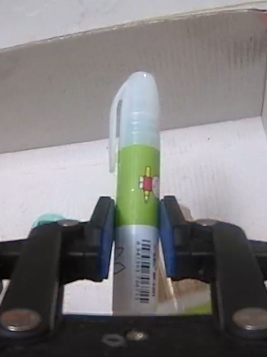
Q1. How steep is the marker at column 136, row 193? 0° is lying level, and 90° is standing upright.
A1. 3 degrees

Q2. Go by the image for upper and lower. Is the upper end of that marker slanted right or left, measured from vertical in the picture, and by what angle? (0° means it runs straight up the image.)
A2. 0 degrees

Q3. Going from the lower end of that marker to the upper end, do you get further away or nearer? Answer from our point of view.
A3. further away

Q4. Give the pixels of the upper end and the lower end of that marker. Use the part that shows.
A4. column 136, row 71 and column 138, row 314

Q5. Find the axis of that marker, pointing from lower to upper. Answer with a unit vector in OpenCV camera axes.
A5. (0.00, -0.91, 0.40)

